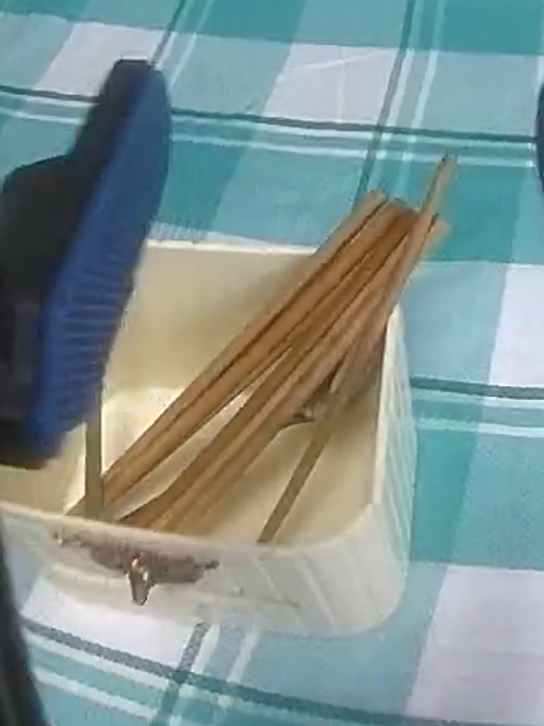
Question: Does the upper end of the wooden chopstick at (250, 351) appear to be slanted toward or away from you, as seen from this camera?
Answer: Toward.

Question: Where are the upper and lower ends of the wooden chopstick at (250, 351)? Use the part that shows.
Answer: (390, 198) and (105, 494)

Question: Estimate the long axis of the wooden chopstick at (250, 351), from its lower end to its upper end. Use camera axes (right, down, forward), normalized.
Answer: [0.62, -0.67, -0.41]

